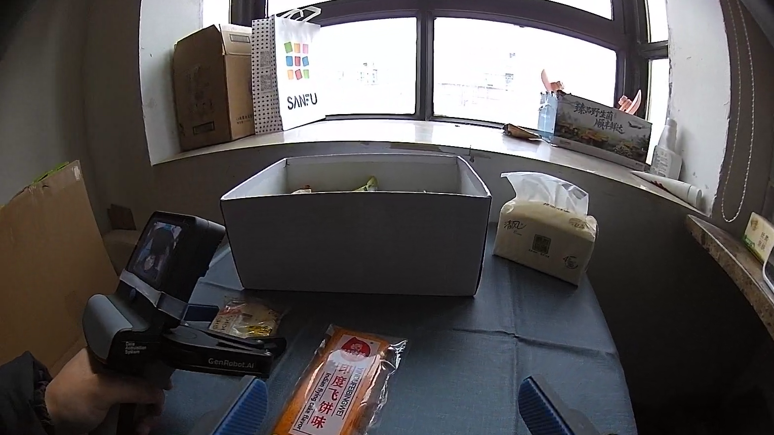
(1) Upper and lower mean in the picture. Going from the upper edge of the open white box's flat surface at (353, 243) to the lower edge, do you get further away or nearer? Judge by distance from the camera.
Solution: Further away.
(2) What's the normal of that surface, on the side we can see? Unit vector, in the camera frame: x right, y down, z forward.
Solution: x=-0.06, y=0.38, z=-0.92
